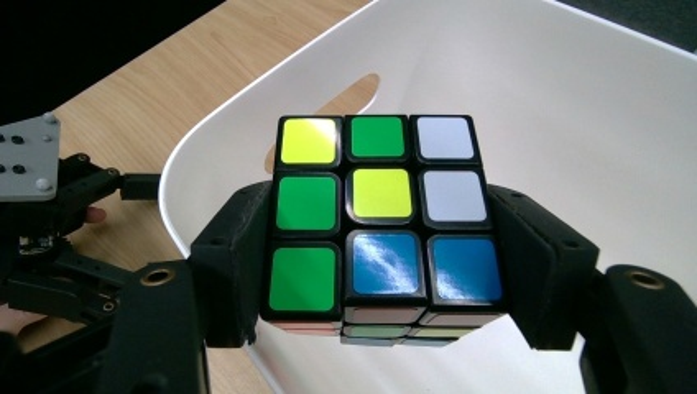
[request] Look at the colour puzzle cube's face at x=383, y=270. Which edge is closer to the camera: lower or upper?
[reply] lower
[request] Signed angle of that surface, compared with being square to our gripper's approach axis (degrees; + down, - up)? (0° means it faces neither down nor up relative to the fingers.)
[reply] -45
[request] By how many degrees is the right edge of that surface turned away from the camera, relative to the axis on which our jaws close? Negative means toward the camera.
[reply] -2
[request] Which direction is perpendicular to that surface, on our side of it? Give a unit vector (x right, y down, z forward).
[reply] (-0.02, -0.45, -0.89)
